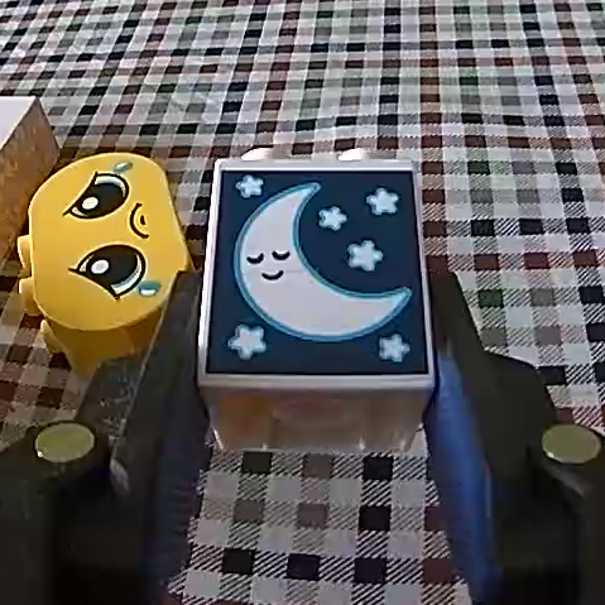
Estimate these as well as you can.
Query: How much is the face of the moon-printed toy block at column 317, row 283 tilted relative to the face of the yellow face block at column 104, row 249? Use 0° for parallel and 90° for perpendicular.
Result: 14 degrees
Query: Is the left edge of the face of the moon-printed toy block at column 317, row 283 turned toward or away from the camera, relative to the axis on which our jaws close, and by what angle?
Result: away from the camera by 1 degree
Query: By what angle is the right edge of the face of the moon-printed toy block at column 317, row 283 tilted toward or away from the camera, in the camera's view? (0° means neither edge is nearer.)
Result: 0 degrees
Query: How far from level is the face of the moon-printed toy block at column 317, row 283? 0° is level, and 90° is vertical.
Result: 13 degrees
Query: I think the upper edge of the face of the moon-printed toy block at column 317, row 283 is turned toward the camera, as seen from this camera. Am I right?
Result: nope
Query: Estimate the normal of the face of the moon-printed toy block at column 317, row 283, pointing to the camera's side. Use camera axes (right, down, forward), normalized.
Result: [-0.02, -0.45, -0.89]
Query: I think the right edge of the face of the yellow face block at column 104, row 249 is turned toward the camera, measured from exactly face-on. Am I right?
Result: yep
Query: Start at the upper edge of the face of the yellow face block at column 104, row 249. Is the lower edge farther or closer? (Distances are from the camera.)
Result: closer
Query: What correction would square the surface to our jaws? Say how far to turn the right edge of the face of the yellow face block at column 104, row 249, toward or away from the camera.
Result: turn it away from the camera by 7 degrees
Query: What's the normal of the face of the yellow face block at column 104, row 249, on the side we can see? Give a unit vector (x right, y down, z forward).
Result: [-0.12, -0.63, -0.77]
